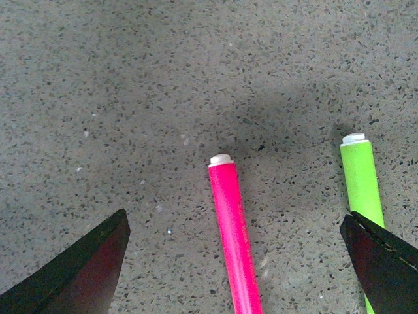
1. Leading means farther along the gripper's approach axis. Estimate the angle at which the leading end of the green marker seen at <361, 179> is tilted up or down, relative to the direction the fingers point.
Up by 54°.
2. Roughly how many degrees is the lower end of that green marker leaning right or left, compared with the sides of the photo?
Right by 12°.
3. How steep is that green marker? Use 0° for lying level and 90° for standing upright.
0°.
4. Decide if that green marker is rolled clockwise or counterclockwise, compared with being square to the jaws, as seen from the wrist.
Counterclockwise.
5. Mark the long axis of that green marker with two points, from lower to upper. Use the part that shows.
<371, 227> and <352, 134>
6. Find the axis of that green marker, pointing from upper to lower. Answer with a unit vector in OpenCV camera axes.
[0.14, 0.98, -0.12]
